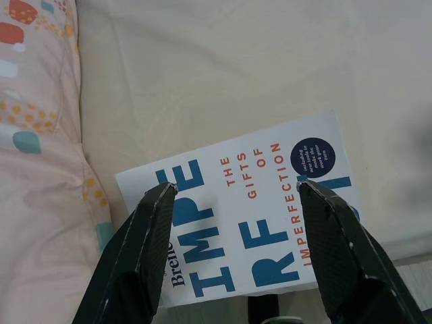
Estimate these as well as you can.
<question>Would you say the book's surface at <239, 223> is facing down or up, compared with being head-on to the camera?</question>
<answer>Down</answer>
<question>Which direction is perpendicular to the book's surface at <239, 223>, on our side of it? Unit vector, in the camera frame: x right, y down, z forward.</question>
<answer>[-0.20, 0.10, -0.97]</answer>
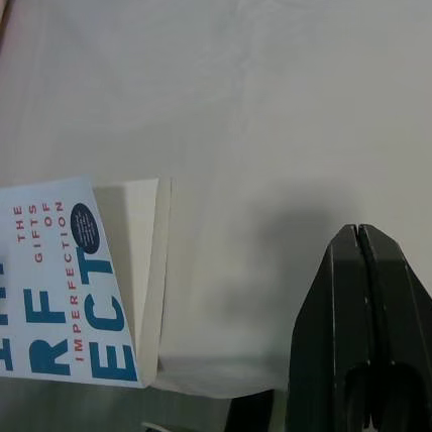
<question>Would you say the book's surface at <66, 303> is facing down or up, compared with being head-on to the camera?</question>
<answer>Down</answer>
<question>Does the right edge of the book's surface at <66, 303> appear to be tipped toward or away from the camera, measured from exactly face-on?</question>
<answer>Toward the camera</answer>
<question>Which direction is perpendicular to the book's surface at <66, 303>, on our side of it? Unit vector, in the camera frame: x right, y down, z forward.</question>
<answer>[-0.58, 0.13, -0.81]</answer>
